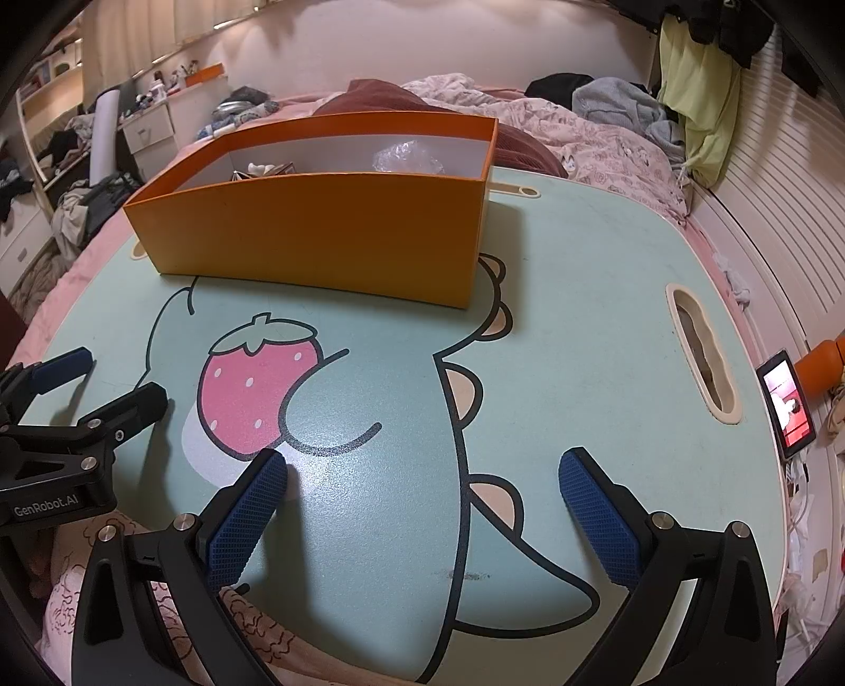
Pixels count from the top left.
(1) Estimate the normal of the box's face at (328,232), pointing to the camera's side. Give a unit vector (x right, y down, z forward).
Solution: (-0.23, 0.78, -0.58)
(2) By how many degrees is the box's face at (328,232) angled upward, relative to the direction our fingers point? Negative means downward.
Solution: -42
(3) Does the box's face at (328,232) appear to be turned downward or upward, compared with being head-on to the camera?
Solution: down
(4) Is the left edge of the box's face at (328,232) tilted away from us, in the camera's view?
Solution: yes
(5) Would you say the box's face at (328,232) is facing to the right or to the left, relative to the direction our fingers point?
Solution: left
